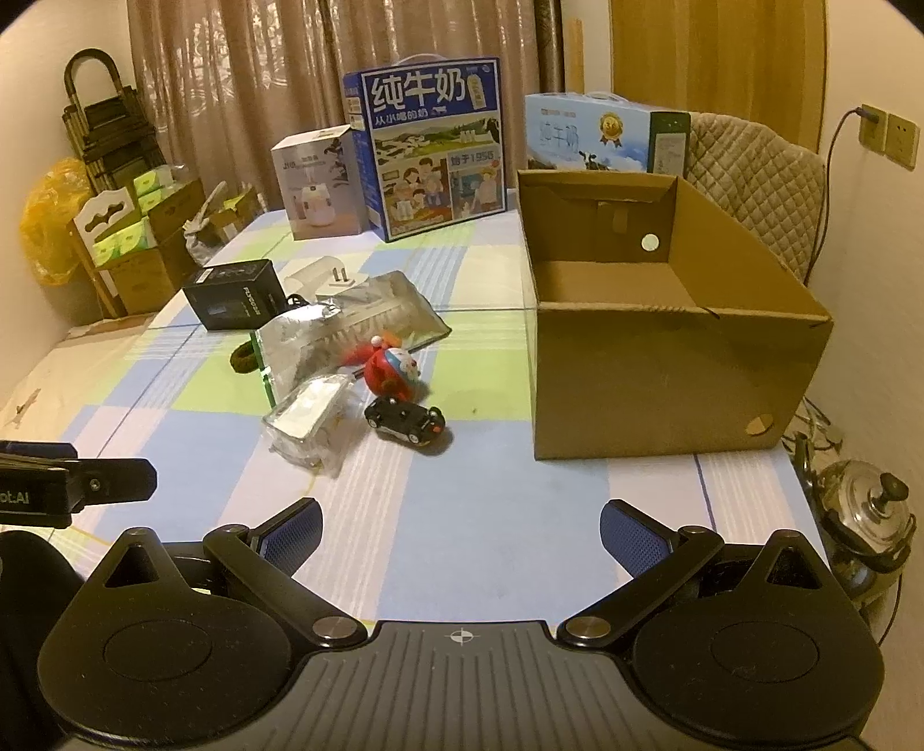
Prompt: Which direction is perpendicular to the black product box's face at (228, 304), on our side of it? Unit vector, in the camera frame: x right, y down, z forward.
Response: x=-0.14, y=0.73, z=-0.67

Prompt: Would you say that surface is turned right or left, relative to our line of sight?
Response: Left.

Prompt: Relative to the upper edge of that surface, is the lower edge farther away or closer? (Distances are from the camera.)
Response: Farther away.

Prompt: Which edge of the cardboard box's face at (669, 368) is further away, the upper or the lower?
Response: The lower edge.

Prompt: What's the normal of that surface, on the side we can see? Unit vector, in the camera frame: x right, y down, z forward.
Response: x=-0.08, y=0.63, z=-0.77

